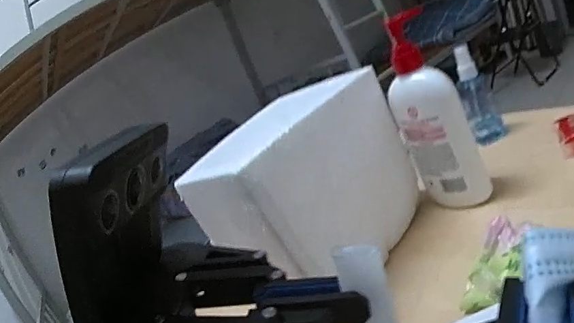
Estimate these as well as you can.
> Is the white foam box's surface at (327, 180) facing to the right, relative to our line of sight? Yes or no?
yes
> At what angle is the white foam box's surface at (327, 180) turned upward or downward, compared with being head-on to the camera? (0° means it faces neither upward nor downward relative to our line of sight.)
4 degrees upward
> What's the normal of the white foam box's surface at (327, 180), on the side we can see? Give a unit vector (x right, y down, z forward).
x=0.57, y=-0.08, z=-0.82
